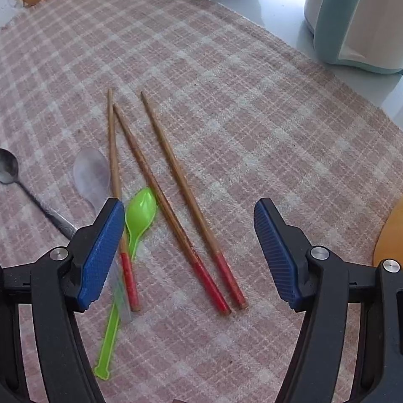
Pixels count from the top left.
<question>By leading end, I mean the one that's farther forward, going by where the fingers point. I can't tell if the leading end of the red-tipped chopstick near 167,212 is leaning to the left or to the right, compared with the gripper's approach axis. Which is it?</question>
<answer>left</answer>
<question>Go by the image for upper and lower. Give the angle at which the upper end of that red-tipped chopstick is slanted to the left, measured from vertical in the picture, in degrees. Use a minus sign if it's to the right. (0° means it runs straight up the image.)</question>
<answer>28</answer>
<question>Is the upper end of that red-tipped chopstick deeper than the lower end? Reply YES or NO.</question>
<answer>YES</answer>
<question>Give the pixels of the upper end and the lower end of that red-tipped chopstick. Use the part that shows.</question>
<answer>114,104 and 227,314</answer>
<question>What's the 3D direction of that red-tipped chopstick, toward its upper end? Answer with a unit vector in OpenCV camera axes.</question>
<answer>(-0.49, -0.82, 0.27)</answer>
